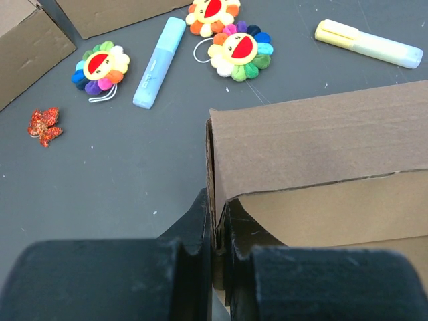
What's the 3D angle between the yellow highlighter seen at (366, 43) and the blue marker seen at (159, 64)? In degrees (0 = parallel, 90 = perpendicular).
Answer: 86 degrees
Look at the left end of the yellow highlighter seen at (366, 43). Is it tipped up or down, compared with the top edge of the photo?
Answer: up
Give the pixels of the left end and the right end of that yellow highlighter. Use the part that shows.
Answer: (317, 27) and (421, 61)
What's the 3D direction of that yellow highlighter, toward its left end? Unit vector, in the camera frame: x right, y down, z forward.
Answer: x=-0.92, y=-0.36, z=0.11
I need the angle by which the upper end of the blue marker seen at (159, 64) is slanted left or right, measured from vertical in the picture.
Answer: 22 degrees right
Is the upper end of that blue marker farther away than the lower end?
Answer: yes
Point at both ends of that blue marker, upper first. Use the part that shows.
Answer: (178, 17) and (141, 107)
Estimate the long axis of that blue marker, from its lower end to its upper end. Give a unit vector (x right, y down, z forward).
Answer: x=0.32, y=-0.93, z=0.17
